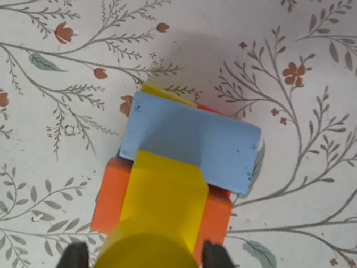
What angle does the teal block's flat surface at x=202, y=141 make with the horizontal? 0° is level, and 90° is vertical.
1 deg
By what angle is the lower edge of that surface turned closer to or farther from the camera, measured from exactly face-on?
10 deg farther from the camera
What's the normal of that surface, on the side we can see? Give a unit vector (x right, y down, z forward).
(0.06, 0.15, -0.99)
